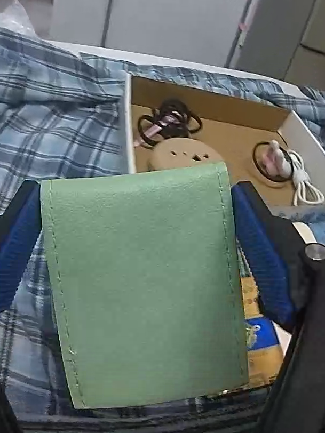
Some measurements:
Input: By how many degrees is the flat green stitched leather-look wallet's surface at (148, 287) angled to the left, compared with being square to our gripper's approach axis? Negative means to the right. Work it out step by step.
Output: Normal (right, down, forward): (0.06, -0.08, -0.99)
Fingers: (-0.08, -0.58, 0.81)
Result: 2
